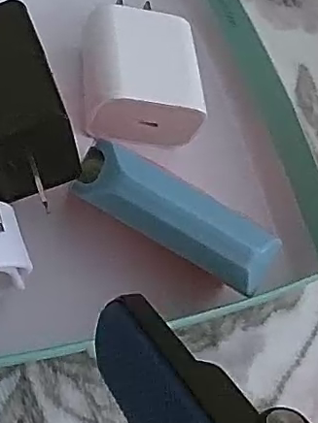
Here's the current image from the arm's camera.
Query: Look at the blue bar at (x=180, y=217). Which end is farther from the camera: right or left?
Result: Right.
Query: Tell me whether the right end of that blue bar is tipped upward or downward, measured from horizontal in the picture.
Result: Down.
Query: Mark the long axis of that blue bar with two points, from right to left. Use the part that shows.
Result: (x=273, y=273) and (x=84, y=161)
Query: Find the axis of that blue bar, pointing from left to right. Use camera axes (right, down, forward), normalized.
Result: x=0.85, y=0.48, z=0.19
